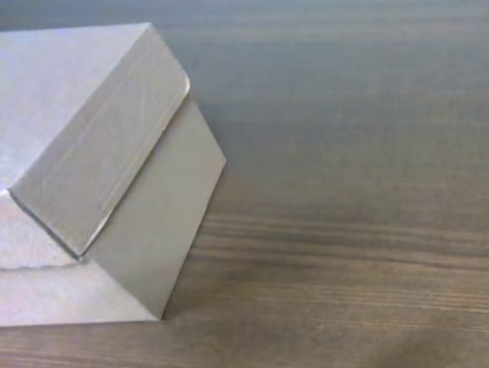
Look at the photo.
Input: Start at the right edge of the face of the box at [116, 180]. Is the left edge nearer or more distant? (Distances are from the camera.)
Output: Nearer.
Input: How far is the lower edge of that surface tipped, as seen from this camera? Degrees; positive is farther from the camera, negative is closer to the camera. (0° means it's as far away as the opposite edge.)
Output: -6
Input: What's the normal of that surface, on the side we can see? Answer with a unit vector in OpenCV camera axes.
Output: [0.90, -0.05, -0.44]
